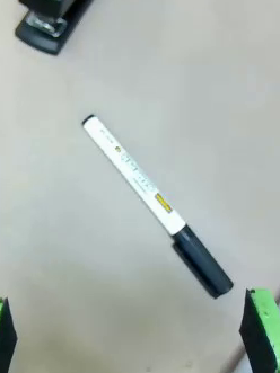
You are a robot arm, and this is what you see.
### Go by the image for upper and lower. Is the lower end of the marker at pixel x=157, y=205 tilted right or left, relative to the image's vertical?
Right

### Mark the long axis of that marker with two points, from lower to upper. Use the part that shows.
x=225, y=293 and x=87, y=117

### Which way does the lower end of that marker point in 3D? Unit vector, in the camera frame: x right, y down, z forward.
x=0.62, y=0.79, z=-0.01

